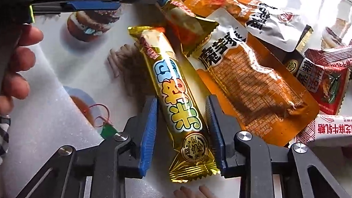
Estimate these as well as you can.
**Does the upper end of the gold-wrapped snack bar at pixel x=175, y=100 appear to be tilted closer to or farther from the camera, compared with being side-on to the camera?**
Farther.

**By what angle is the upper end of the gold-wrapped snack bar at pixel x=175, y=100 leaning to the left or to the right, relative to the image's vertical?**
Left by 21 degrees.

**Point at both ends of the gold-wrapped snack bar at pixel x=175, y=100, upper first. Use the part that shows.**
x=147, y=21 and x=206, y=177

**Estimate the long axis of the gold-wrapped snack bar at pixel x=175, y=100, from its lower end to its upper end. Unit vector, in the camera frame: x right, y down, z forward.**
(-0.33, -0.88, 0.35)

